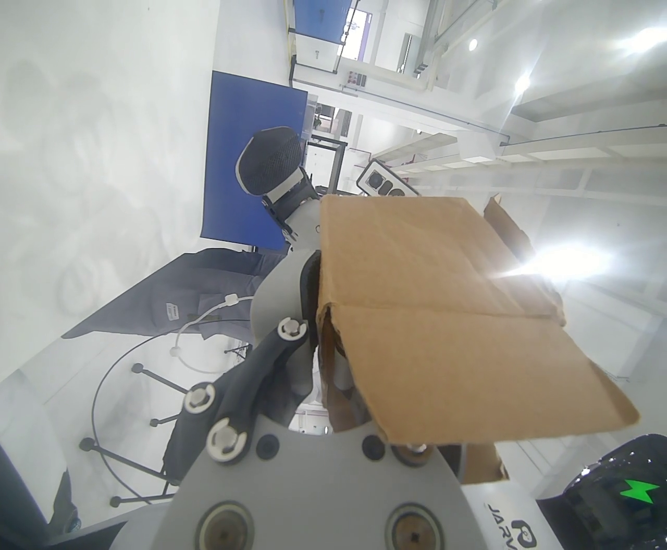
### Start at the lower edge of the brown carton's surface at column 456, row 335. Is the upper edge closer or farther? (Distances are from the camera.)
farther

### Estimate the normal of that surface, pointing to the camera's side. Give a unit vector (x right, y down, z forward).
[0.06, -0.71, -0.70]

